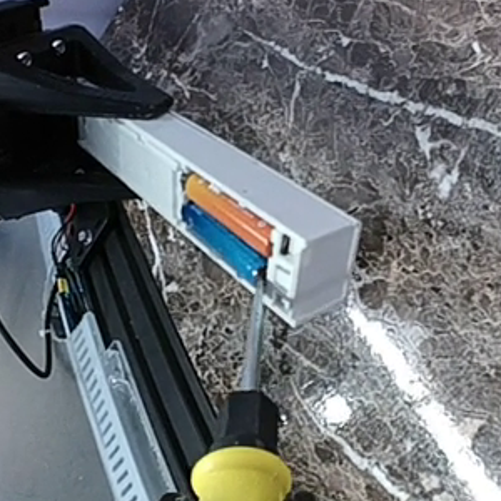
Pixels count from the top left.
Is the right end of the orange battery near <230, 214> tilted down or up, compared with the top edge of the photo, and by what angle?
Down by 36 degrees.
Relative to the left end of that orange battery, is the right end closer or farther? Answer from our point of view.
Closer.
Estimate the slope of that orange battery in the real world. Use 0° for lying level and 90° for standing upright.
7 degrees.
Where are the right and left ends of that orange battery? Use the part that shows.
<275, 247> and <185, 182>
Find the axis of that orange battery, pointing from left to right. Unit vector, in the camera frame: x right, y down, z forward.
x=0.62, y=0.47, z=-0.63
